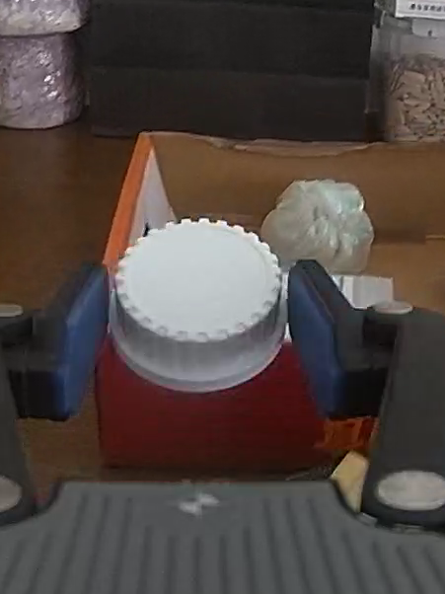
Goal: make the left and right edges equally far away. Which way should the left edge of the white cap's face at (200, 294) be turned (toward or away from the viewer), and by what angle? Turn it 6° toward the viewer.
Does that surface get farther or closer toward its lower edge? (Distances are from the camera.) Closer.
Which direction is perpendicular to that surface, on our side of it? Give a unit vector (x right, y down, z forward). (-0.06, -0.64, -0.77)
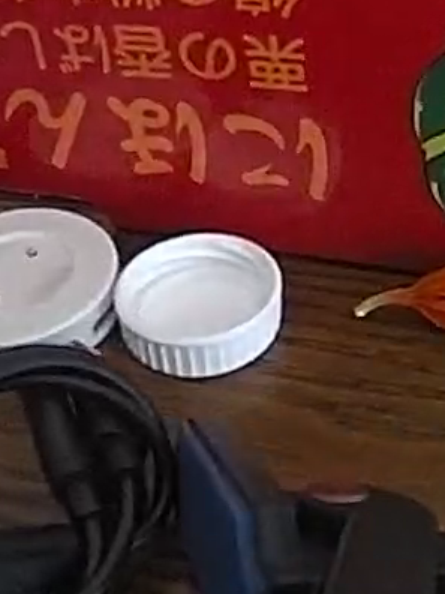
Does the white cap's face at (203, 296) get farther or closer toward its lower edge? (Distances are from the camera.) Closer.
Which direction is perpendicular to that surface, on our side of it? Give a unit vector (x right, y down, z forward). (-0.13, -0.70, -0.70)
